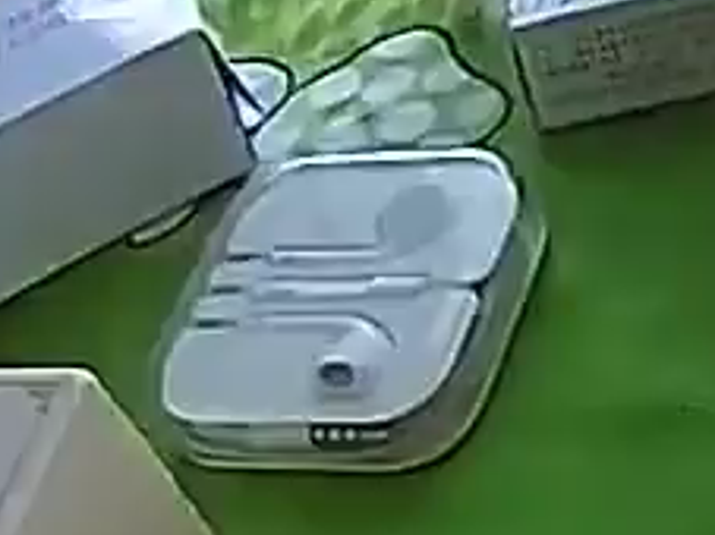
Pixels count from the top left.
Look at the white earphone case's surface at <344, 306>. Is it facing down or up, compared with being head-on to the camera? Up
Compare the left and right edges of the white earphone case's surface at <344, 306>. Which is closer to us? The right edge
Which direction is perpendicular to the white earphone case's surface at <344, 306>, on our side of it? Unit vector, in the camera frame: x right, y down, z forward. x=-0.38, y=-0.68, z=-0.63
